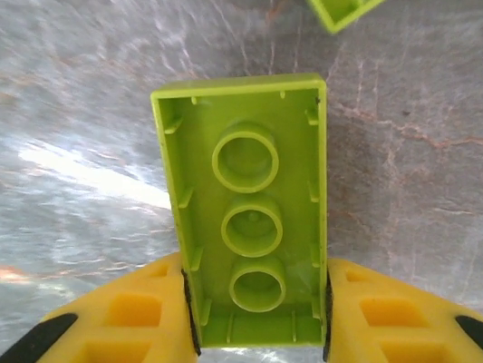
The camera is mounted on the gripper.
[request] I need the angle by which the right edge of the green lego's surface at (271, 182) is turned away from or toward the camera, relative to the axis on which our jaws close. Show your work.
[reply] Normal (right, down, forward): x=-0.13, y=0.46, z=-0.88
Line between the fingertips: x=1.00, y=0.00, z=-0.07
Result: Toward the camera by 4 degrees
